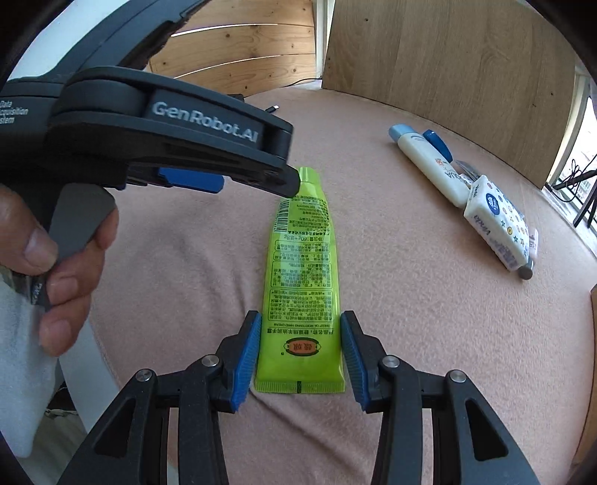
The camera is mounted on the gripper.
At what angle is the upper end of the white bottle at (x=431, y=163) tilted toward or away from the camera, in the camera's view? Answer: Away from the camera by 39 degrees
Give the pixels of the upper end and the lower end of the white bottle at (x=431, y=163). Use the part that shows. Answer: (x=393, y=125) and (x=465, y=205)
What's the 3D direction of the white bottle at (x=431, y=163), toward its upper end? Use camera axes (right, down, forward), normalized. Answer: [-0.20, -0.79, 0.58]
